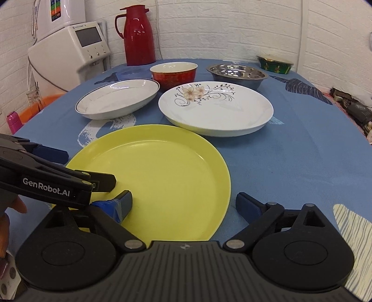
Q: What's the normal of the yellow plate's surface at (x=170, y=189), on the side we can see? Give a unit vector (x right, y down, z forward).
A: (-0.07, -0.74, -0.67)
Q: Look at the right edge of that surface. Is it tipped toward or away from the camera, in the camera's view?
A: toward the camera
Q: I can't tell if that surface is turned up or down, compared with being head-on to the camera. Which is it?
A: up
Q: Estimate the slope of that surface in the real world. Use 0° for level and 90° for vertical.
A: 3 degrees
